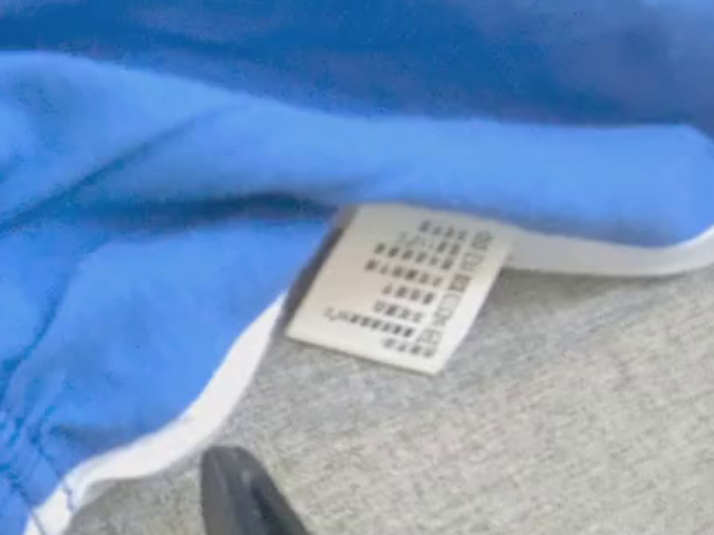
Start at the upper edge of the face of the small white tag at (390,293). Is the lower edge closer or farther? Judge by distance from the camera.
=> Farther
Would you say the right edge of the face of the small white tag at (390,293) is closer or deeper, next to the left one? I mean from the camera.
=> Deeper
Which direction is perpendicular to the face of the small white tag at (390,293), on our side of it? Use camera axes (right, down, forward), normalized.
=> [0.43, 0.10, -0.90]
